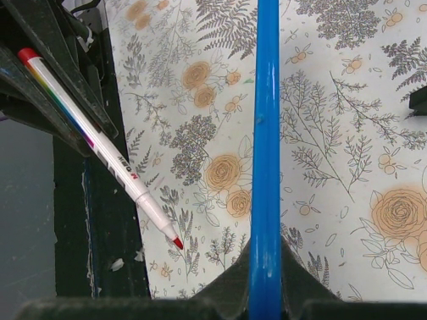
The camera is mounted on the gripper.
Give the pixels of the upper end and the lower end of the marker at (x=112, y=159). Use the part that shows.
(x=22, y=49) and (x=183, y=247)
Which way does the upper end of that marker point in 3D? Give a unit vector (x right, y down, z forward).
x=-0.61, y=-0.78, z=0.12
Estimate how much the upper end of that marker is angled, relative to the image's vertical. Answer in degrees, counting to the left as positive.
39
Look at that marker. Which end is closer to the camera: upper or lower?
the lower end
